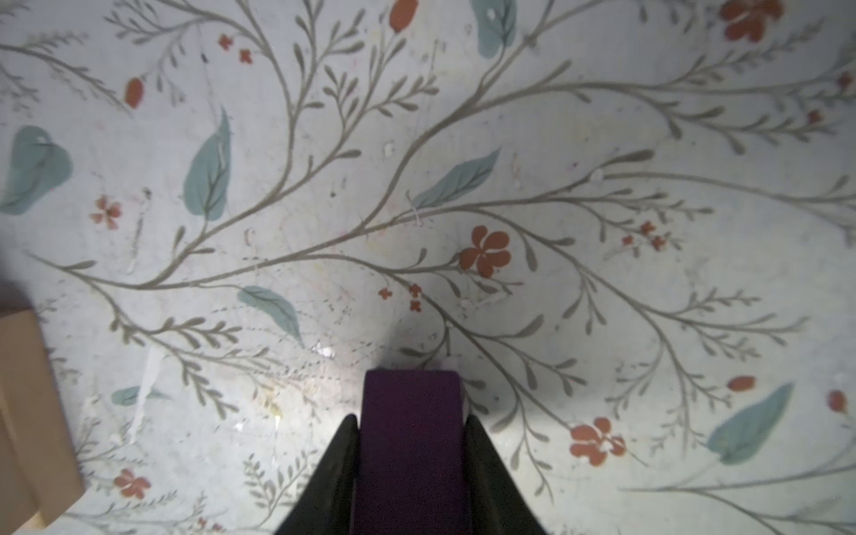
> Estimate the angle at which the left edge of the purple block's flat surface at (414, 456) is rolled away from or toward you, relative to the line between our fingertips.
Away by 1 deg
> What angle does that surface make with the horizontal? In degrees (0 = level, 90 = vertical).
42 deg
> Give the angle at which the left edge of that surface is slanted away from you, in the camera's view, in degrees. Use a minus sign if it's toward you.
0
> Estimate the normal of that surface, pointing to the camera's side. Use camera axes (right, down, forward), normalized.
(0.04, -0.48, -0.87)
